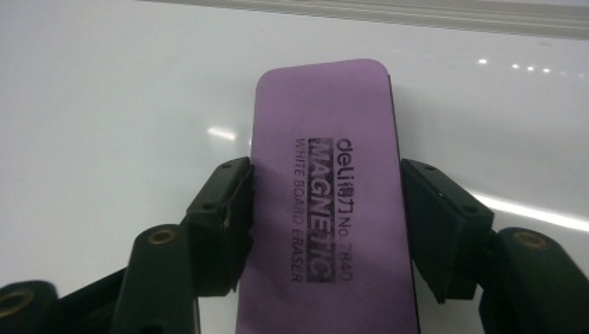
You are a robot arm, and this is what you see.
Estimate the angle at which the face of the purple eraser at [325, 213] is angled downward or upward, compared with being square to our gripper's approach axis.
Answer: 37° up
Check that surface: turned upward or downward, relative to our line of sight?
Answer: up
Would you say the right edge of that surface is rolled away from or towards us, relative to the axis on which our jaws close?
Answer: towards
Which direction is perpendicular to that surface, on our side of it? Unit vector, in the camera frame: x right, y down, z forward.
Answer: [-0.18, -0.32, -0.93]
